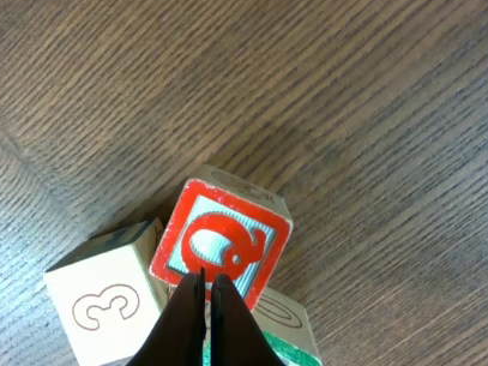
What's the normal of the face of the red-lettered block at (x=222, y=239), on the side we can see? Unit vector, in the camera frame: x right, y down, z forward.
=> (0.03, 0.18, -0.98)
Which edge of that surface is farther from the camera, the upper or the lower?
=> the lower edge
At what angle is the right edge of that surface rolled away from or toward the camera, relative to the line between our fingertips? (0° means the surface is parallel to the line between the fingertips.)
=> toward the camera by 4°
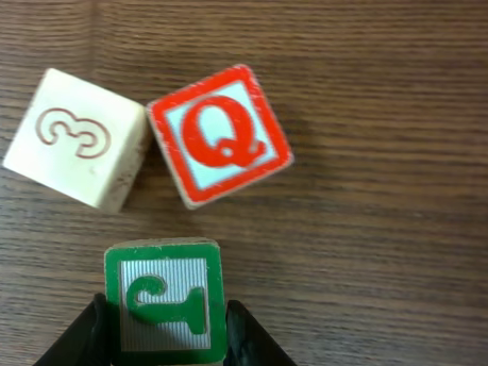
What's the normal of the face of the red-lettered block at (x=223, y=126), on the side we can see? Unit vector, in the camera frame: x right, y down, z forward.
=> (0.17, -0.10, -0.98)
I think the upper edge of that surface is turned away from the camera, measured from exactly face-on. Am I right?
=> yep
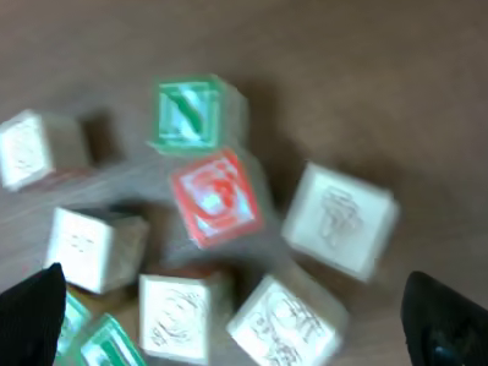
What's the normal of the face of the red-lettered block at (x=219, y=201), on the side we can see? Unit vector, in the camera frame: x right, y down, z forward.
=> (-0.28, 0.01, -0.96)
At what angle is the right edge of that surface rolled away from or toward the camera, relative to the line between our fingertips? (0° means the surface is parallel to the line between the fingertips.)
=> toward the camera by 18°
